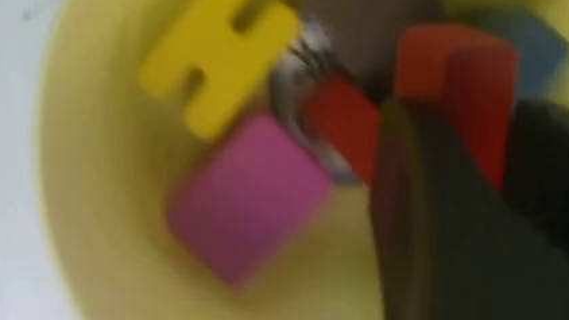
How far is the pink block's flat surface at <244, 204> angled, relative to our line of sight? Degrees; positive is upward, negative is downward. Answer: -11
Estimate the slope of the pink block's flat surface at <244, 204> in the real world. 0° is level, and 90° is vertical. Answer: 3°
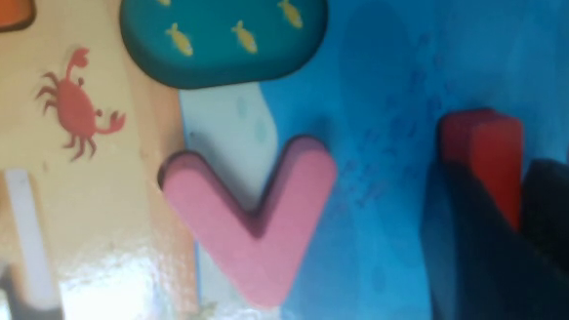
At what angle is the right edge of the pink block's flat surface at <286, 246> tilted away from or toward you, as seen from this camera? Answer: away from me by 10°
